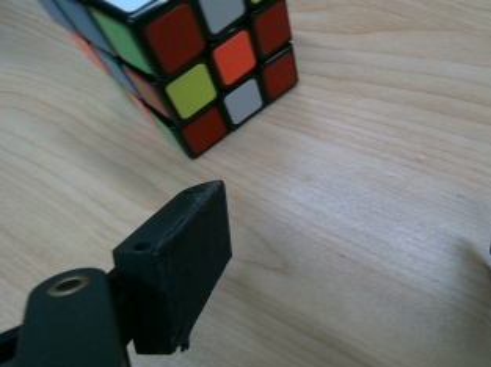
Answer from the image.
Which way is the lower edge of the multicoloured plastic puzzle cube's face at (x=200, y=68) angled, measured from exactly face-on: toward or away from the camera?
away
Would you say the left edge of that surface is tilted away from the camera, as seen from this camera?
no
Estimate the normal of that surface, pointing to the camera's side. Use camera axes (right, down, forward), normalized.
(0.66, 0.55, -0.51)
